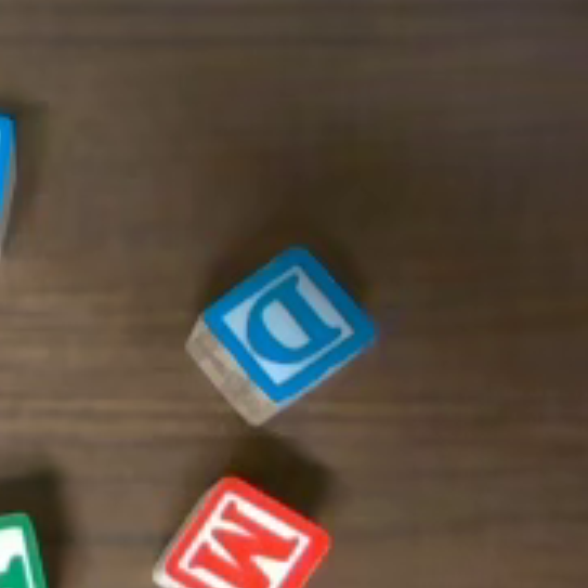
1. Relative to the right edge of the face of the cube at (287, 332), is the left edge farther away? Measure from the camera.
no
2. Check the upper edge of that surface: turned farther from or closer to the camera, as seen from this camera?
farther
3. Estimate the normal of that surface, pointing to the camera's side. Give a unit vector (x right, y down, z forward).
[0.19, -0.30, -0.94]
